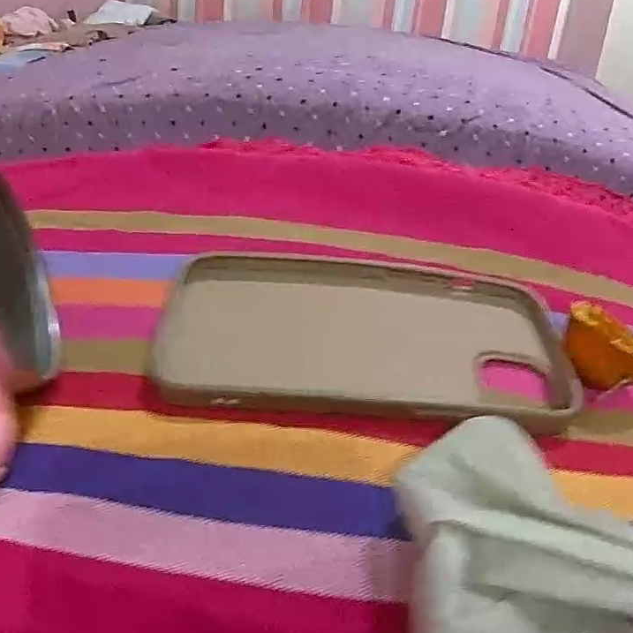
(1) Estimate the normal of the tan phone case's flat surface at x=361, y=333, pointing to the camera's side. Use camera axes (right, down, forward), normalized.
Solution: x=0.09, y=-0.77, z=-0.63
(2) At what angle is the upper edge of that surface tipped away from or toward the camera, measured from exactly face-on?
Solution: Away by 49°
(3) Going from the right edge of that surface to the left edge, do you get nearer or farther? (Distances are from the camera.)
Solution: Nearer
